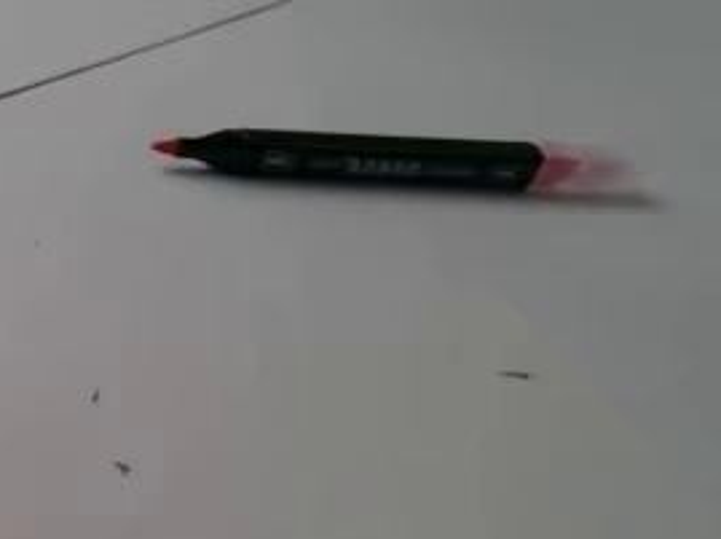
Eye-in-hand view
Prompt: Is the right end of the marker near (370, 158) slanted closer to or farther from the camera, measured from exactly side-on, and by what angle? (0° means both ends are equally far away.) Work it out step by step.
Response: Ends: right (619, 170); left (153, 148)
Axis, left to right (right, down, forward): x=0.85, y=0.09, z=0.52
Result: Farther by 32 degrees.

